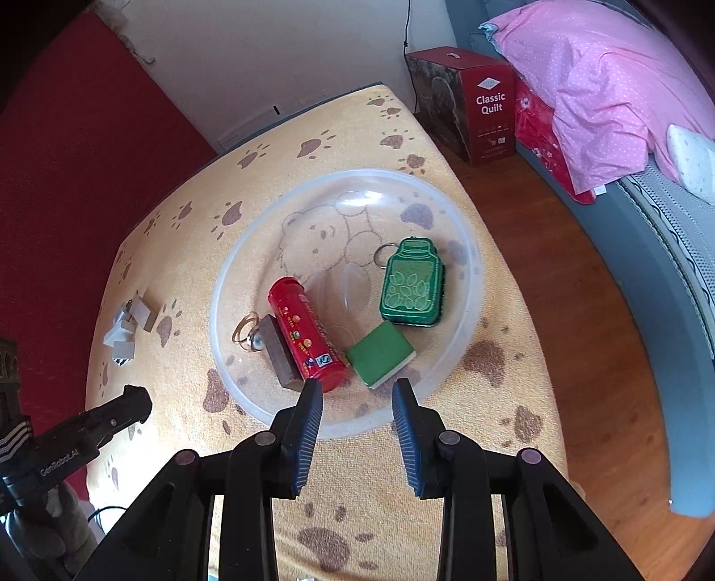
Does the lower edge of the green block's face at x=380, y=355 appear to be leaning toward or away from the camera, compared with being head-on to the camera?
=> Toward.
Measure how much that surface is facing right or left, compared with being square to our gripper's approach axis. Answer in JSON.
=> {"direction": "left", "degrees": 21}
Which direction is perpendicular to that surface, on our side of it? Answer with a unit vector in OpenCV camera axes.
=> x=-0.29, y=-0.41, z=-0.86
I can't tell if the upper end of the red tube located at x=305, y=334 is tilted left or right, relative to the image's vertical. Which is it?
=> Left.
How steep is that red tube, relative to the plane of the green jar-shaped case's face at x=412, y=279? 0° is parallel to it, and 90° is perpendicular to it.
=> 2 degrees.
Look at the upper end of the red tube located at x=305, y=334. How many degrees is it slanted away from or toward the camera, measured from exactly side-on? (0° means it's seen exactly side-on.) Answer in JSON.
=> {"direction": "away", "degrees": 34}
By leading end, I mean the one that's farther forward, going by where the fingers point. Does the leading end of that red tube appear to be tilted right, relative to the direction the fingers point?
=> No.
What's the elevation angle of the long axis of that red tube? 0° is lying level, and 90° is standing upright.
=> 3 degrees.
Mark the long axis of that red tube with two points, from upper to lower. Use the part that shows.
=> x=281, y=278 and x=330, y=390
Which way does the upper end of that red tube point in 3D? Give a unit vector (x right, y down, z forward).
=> x=-0.44, y=-0.69, z=0.58
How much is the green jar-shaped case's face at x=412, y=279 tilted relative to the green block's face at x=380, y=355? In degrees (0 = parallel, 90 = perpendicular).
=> 4 degrees.
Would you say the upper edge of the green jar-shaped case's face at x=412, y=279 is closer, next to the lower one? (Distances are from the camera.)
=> No.
